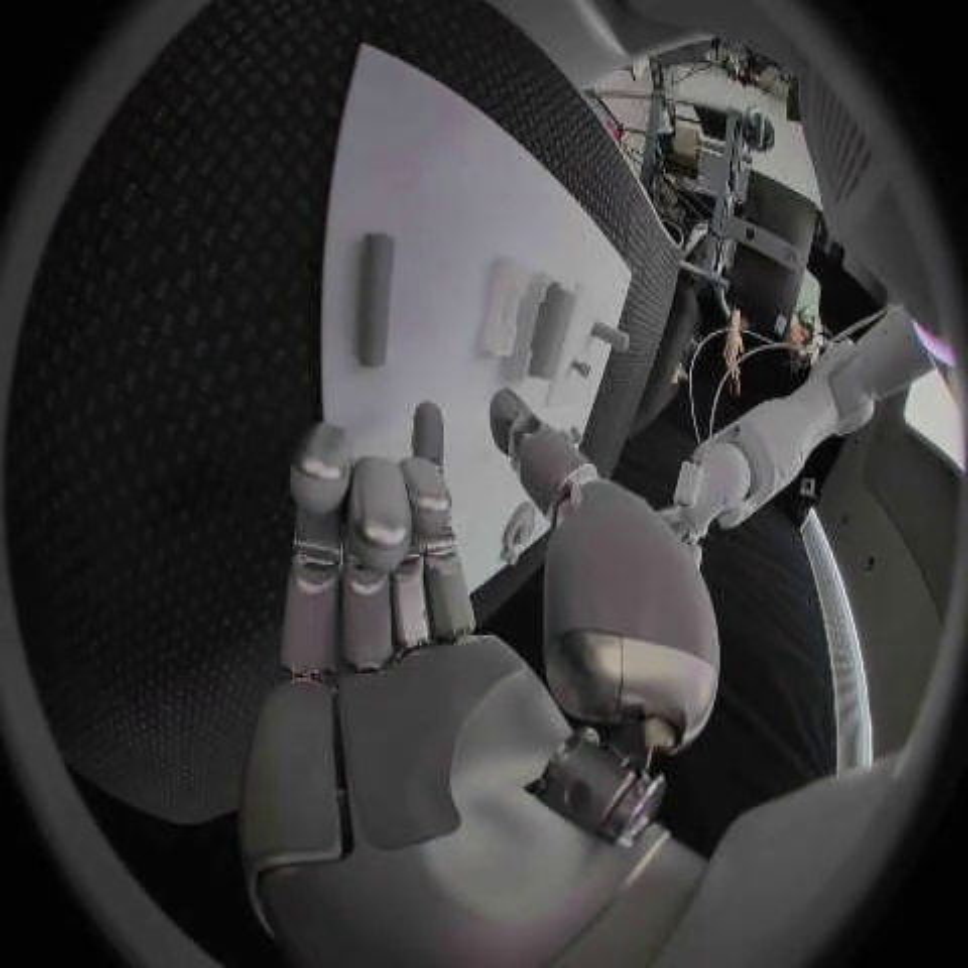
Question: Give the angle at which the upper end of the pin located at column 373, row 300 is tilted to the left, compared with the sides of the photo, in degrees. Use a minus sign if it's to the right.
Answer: -4

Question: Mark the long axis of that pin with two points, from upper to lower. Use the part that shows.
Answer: column 379, row 232 and column 370, row 366

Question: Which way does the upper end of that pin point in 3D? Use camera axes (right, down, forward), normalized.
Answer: x=0.21, y=-0.81, z=-0.54

